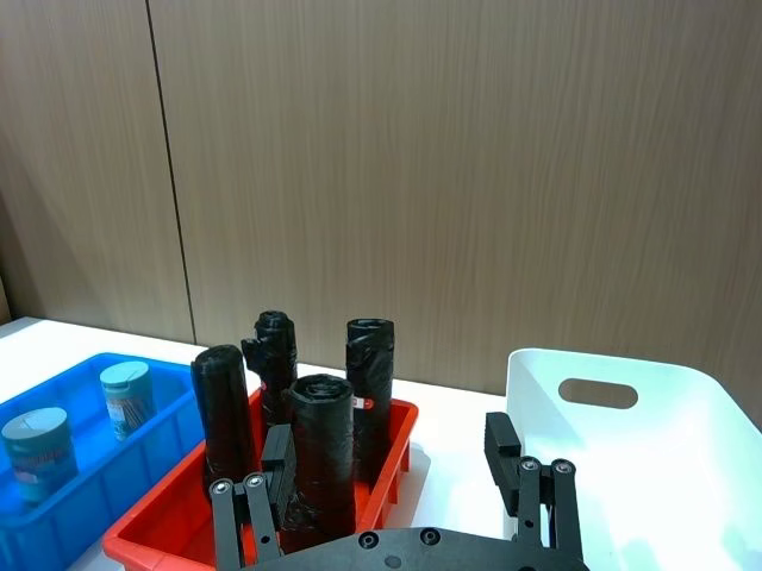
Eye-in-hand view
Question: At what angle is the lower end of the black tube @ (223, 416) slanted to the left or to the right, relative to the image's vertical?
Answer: To the right by 8 degrees.

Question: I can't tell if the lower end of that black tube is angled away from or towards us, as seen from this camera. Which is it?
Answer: Away from us.

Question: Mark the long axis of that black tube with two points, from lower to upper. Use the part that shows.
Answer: (234, 489) and (213, 346)

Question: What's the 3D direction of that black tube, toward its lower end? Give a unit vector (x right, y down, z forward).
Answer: (0.03, 0.96, 0.27)

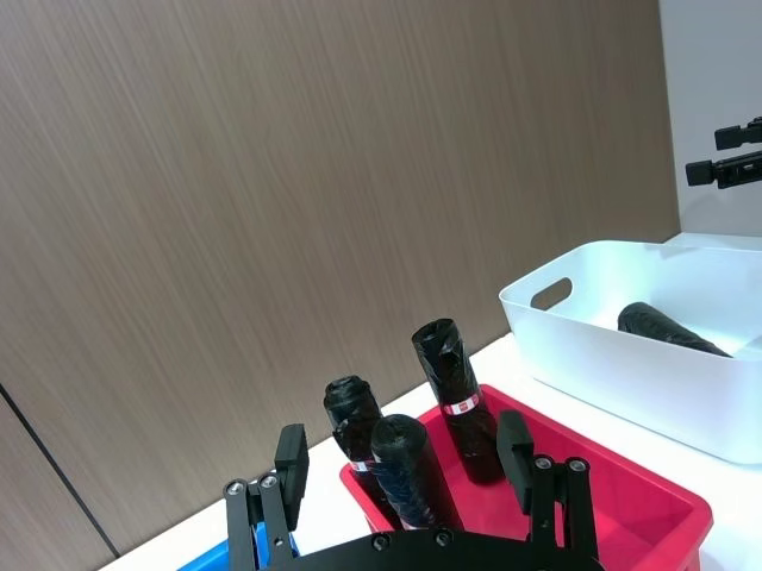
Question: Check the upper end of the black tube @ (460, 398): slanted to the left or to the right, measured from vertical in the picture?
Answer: To the left.

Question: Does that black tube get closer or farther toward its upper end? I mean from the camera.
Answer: Closer.

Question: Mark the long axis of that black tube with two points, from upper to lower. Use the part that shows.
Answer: (434, 320) and (489, 483)

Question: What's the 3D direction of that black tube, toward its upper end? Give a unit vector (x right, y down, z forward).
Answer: (-0.33, -0.92, -0.22)

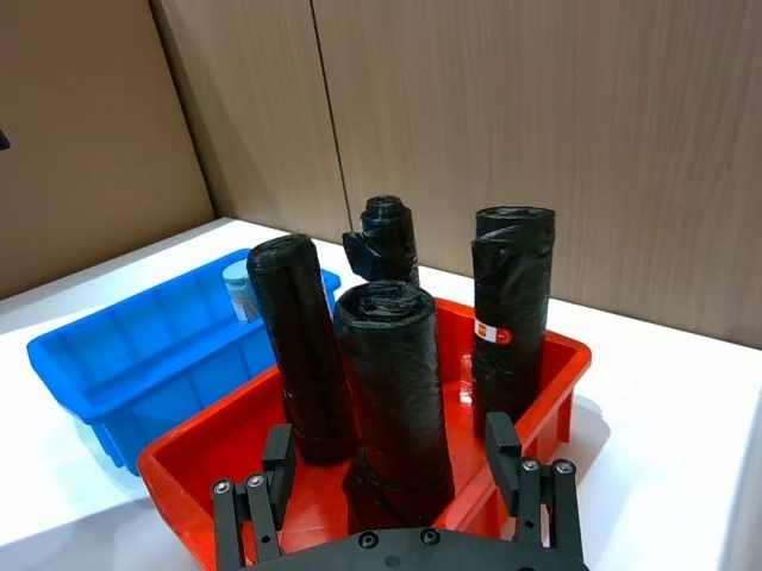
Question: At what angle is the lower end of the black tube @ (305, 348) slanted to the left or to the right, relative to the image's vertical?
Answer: To the right by 13 degrees.

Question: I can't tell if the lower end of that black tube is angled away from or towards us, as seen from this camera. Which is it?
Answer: Away from us.

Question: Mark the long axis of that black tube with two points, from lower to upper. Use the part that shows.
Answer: (331, 464) and (280, 237)

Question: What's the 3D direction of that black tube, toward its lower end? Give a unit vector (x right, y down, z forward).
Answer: (0.13, 0.91, 0.40)

